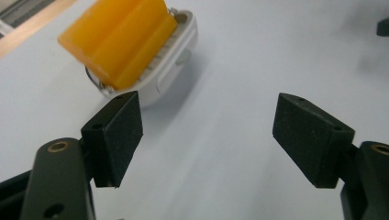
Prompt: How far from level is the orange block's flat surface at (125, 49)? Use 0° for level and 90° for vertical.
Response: 56°.

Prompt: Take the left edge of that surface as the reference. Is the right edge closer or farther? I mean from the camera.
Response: Farther.

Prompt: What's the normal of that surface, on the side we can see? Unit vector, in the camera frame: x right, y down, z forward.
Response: (0.73, 0.09, -0.68)

